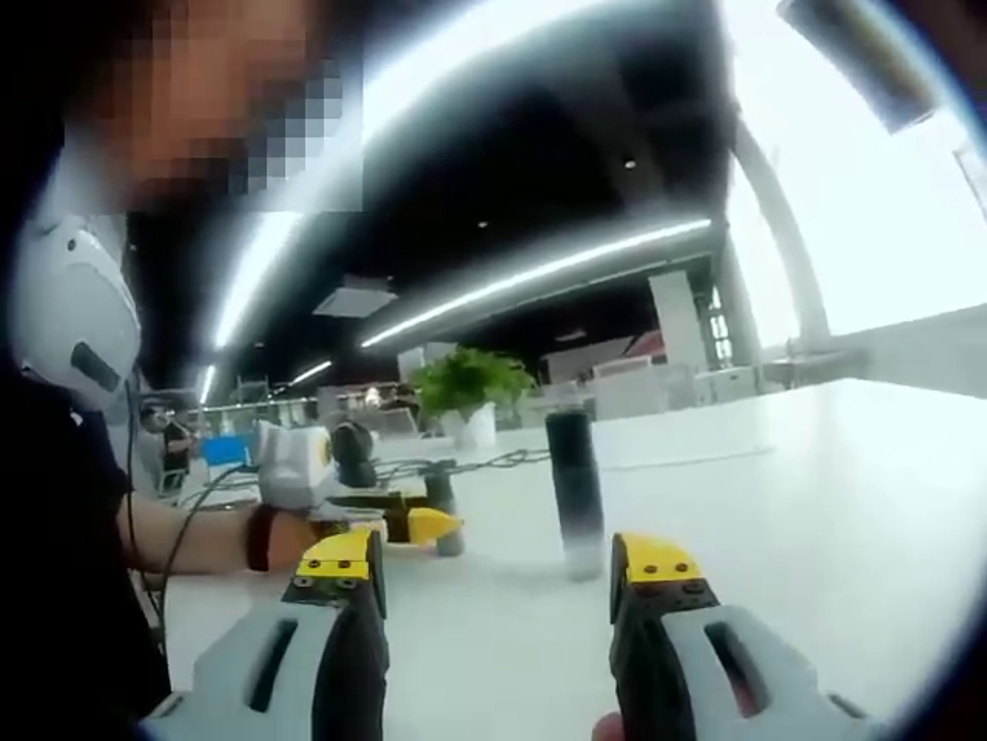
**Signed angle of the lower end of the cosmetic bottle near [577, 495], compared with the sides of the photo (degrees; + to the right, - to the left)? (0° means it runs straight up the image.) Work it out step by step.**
Ends: lower [588, 579]; upper [563, 411]
Result: 8

